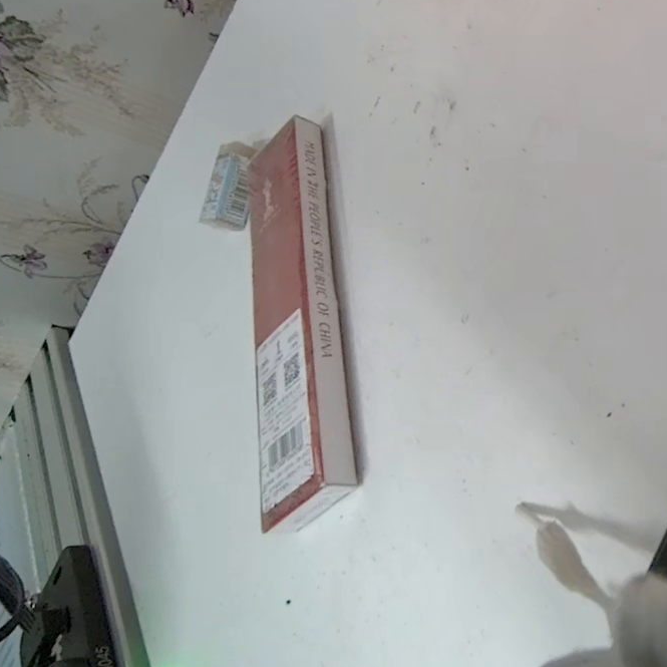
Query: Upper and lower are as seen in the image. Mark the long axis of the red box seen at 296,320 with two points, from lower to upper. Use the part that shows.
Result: 312,525 and 280,116
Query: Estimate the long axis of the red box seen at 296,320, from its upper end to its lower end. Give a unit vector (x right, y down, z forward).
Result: (0.10, 0.85, -0.52)
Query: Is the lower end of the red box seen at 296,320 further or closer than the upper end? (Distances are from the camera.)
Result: Closer
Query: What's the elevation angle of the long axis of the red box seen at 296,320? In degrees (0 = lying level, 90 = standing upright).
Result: 1°
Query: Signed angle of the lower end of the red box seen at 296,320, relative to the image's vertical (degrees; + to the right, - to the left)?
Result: 4
